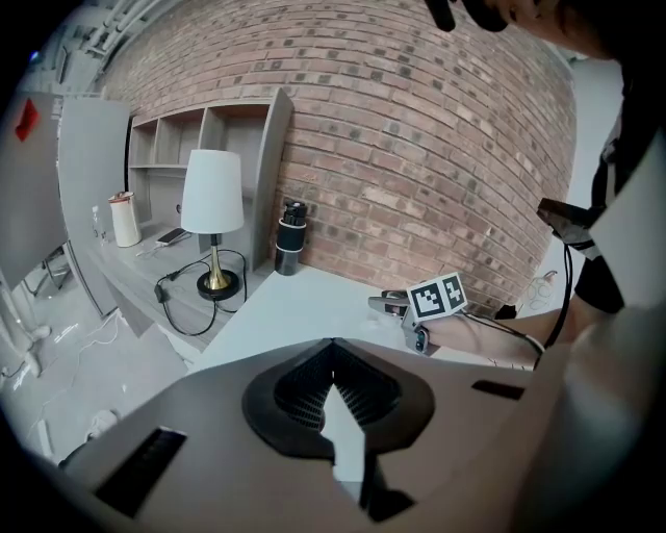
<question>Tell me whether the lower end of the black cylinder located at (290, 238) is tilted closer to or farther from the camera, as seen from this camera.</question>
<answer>Farther.</answer>
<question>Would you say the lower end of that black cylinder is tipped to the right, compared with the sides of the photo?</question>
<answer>No.</answer>
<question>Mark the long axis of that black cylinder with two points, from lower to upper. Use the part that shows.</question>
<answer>(283, 275) and (297, 201)</answer>
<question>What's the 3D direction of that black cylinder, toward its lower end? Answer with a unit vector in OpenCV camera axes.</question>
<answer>[-0.28, 0.86, 0.43]</answer>
